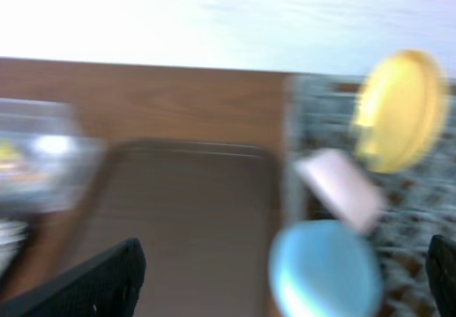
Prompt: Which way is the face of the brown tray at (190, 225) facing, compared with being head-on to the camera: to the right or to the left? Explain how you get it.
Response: Normal (right, down, forward): (-0.10, -0.57, -0.82)
Result: to the left

